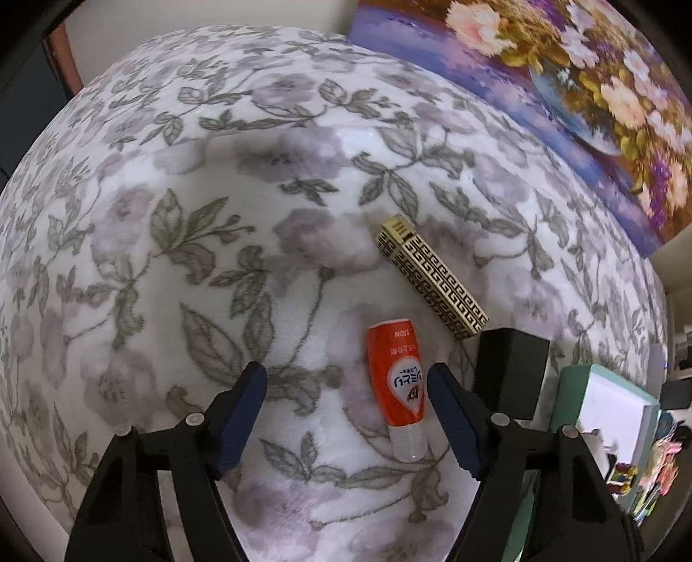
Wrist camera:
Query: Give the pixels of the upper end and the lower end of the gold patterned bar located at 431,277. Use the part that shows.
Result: 382,224 and 477,333
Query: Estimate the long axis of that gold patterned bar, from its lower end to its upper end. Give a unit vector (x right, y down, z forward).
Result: [-0.65, -0.74, 0.16]
